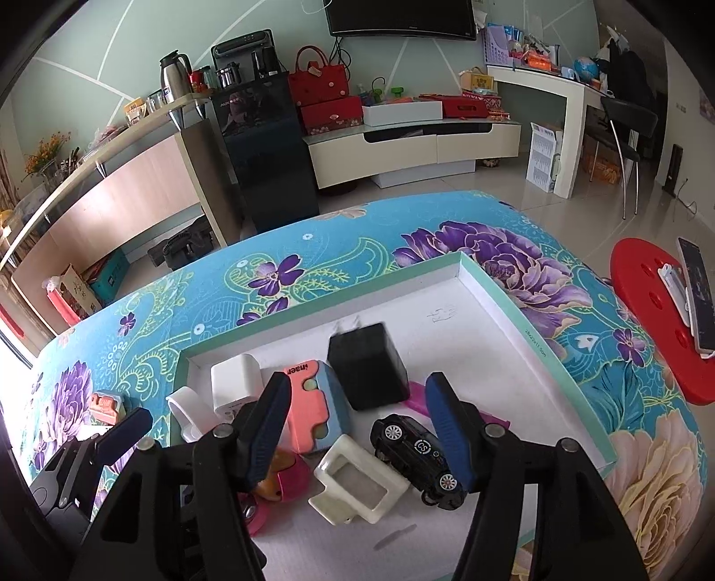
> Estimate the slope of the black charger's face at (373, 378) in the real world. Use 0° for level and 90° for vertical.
73°
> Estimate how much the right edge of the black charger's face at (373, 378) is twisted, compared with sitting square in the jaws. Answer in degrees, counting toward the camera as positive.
-1
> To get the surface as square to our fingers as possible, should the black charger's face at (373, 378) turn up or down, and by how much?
turn it up by 17°
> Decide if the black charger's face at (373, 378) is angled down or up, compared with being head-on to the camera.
down
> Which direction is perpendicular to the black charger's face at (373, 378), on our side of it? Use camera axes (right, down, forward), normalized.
[0.03, 0.47, -0.88]
